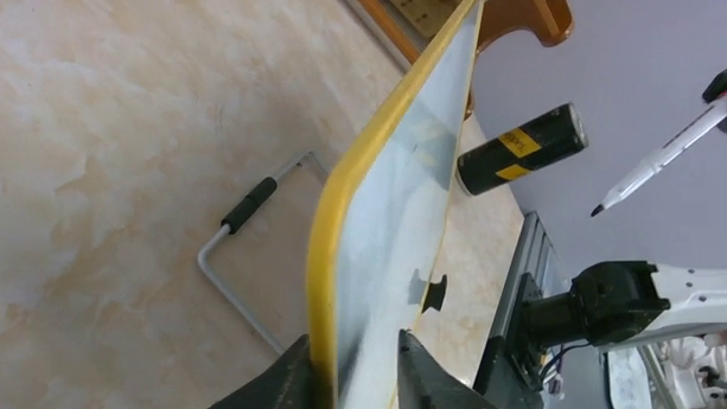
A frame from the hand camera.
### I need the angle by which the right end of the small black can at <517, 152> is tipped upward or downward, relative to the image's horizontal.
25° up

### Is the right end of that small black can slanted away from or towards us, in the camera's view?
towards

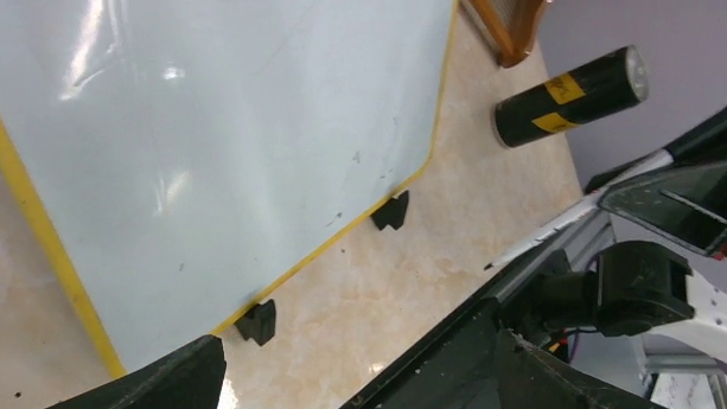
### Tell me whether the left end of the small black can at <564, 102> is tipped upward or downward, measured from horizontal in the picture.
down

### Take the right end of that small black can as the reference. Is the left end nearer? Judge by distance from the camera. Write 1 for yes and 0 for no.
0

